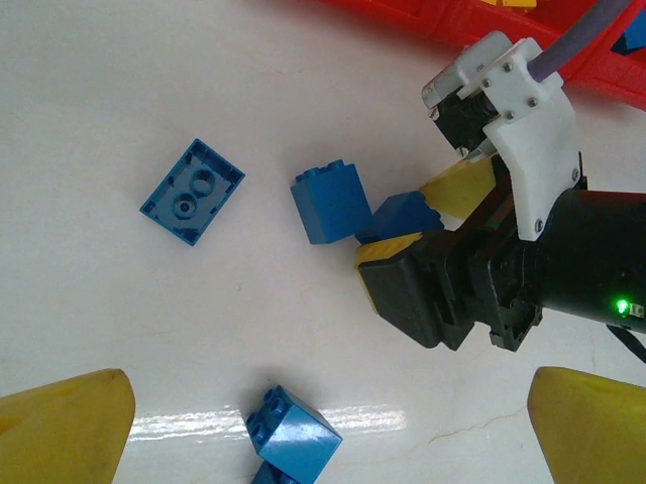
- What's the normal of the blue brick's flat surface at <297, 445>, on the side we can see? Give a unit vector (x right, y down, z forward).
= [0.36, -0.02, -0.93]
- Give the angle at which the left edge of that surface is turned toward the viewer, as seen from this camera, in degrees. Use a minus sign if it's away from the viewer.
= 20
